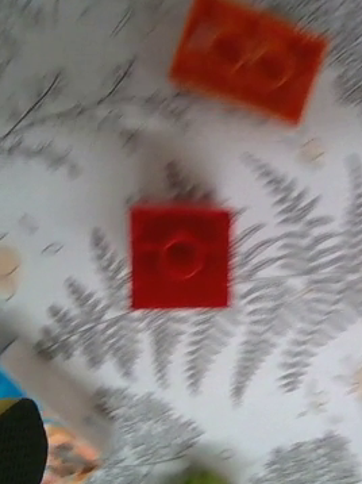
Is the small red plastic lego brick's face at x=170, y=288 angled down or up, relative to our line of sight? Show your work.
Normal (right, down, forward): (0.01, 0.07, -1.00)
Result: Down
